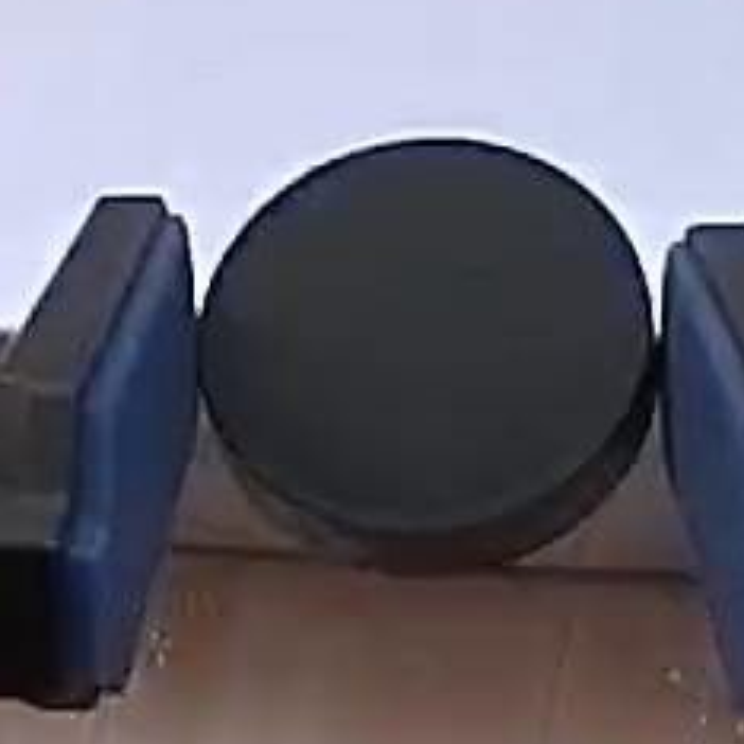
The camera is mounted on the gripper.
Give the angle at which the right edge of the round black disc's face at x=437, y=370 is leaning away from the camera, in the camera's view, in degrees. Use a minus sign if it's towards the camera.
-6
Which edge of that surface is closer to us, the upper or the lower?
Lower.
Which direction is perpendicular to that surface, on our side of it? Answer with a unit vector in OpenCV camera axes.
[-0.12, -0.39, -0.91]
